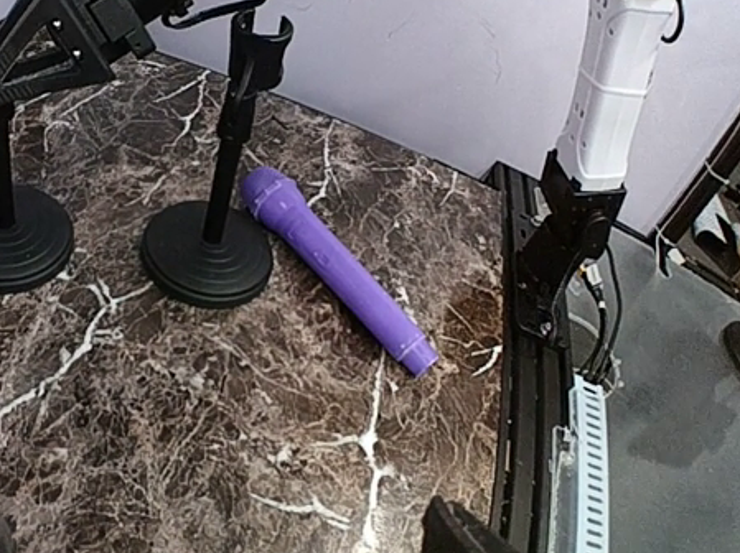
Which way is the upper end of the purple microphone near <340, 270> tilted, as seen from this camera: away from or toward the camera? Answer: away from the camera
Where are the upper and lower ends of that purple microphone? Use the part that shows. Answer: <249, 175> and <429, 368>
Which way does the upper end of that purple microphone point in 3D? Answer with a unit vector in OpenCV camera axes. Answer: (-0.67, -0.71, 0.21)
